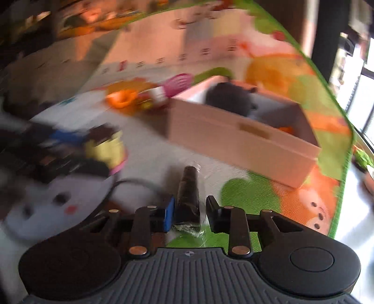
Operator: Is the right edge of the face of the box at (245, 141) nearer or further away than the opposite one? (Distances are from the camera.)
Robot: Nearer.
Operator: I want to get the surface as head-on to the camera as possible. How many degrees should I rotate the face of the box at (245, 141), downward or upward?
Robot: Turn it 26° up.
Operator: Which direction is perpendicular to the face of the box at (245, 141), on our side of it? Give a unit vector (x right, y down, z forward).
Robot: x=-0.41, y=0.49, z=-0.77
